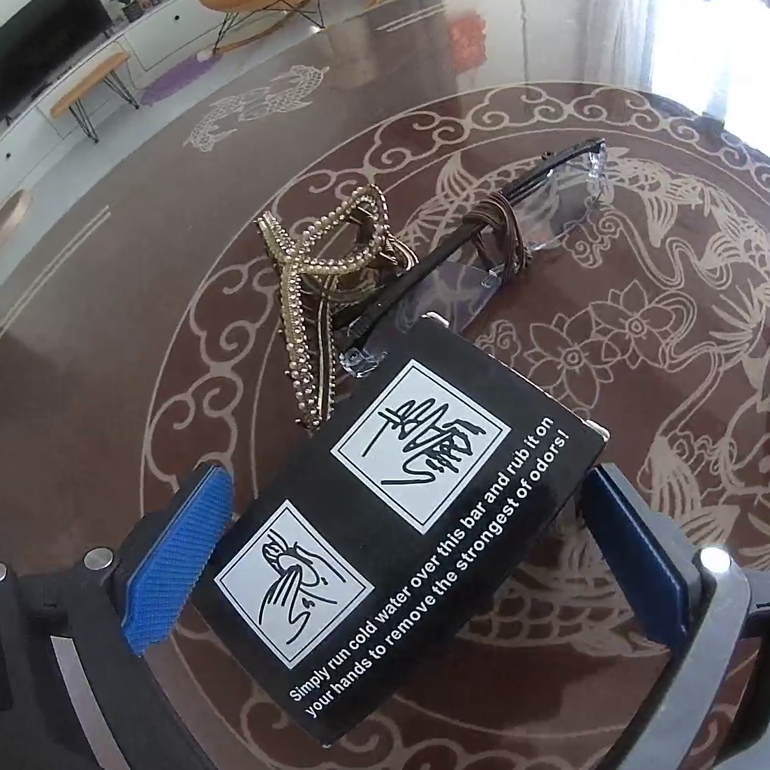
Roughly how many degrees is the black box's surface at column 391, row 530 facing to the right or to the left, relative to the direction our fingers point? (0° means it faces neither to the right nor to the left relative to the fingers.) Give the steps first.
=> Normal (right, down, forward): (-0.24, -0.36, -0.90)
Fingers: (0.03, -0.35, 0.94)
Result: 16 deg left
